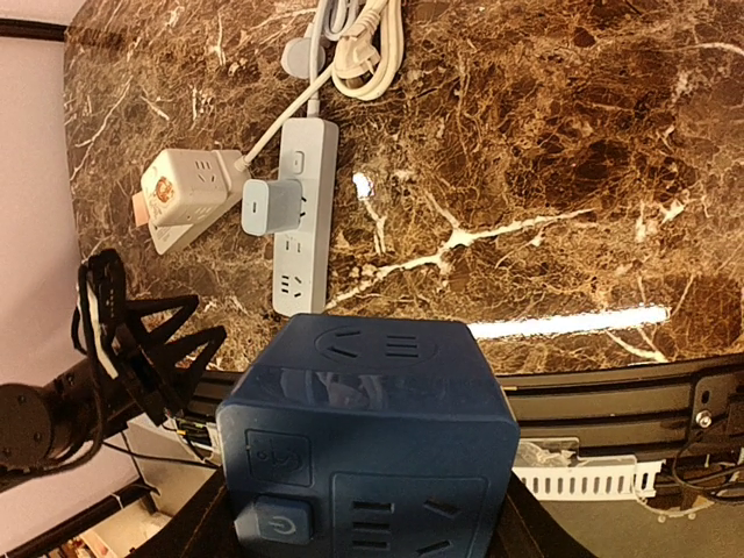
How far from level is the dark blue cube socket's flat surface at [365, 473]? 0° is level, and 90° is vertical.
24 degrees
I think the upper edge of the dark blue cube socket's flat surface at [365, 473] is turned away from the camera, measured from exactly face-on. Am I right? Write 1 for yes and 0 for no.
0
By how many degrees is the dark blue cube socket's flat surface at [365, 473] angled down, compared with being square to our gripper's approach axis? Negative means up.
-15
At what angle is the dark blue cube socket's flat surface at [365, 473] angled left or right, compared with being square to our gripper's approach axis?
4 degrees left
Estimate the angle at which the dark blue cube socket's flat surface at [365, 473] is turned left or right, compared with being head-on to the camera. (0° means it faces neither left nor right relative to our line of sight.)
5 degrees left
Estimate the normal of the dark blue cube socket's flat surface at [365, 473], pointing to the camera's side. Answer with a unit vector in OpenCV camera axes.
[-0.05, 0.17, -0.98]
